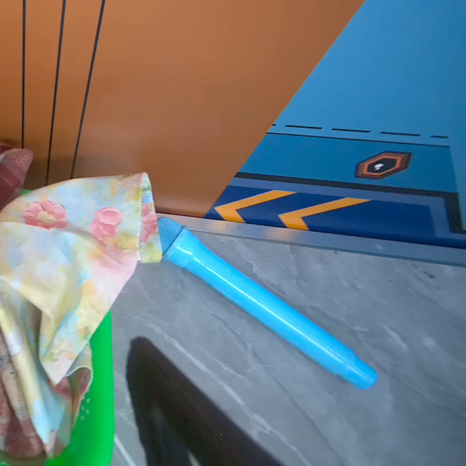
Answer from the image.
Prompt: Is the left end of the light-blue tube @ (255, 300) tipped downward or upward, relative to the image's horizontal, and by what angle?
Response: 35° up

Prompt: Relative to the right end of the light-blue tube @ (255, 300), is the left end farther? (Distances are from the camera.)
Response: no

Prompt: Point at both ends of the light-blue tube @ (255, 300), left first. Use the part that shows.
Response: (173, 241) and (373, 384)

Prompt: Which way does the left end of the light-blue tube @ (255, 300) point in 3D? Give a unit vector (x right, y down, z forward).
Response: [-0.81, -0.57, -0.16]

